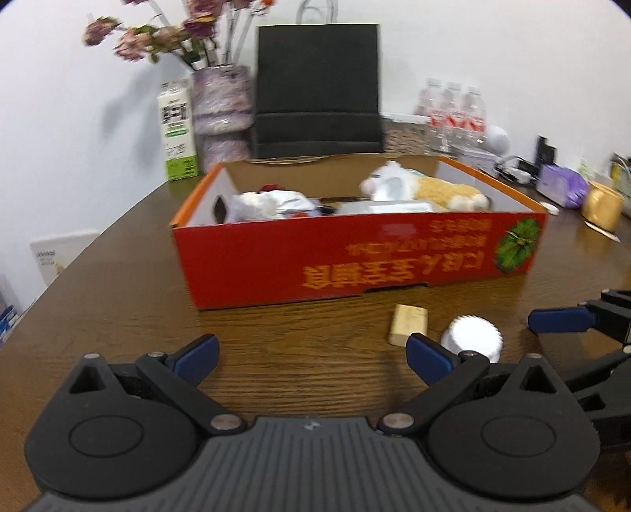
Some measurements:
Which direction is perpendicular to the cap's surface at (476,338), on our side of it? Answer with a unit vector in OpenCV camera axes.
x=-0.11, y=-0.91, z=-0.40

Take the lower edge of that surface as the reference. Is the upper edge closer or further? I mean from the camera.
further

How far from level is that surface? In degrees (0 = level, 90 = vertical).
8°

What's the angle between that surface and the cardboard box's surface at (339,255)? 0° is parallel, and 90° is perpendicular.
81°

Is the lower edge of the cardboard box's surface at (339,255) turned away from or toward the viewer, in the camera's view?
away

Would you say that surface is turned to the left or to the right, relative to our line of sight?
right

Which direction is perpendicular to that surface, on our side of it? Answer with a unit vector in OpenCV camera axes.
x=0.14, y=0.53, z=-0.84

